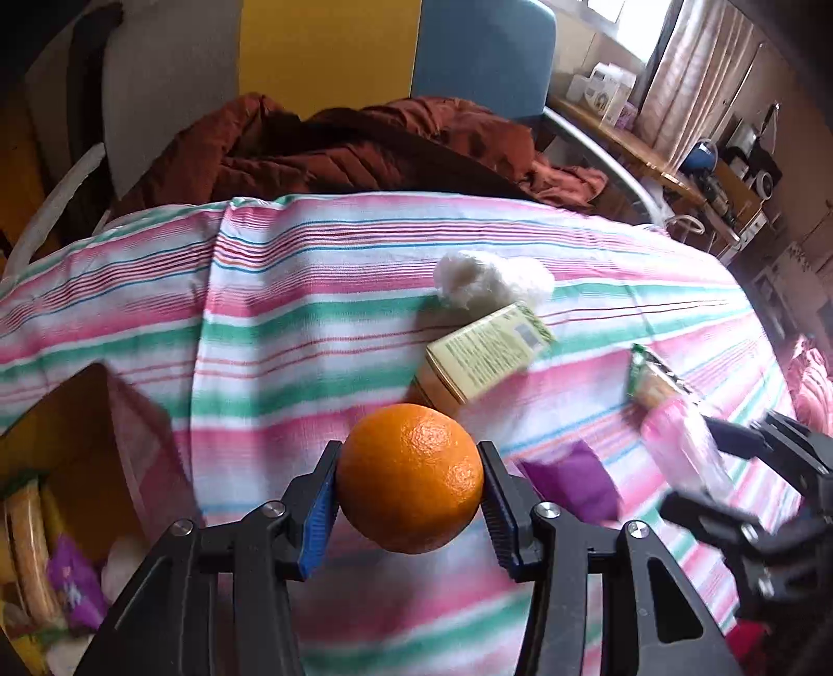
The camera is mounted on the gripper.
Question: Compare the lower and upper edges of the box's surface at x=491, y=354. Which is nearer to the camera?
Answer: lower

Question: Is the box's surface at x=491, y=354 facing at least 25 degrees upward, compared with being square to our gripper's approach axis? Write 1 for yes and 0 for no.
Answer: 1

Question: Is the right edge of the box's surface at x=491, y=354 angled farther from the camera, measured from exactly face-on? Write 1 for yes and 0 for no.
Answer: 1

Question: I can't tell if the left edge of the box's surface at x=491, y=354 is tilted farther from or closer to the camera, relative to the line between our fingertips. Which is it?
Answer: closer

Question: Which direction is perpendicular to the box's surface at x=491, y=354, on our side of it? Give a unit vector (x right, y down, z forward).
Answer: [0.20, -0.53, -0.82]

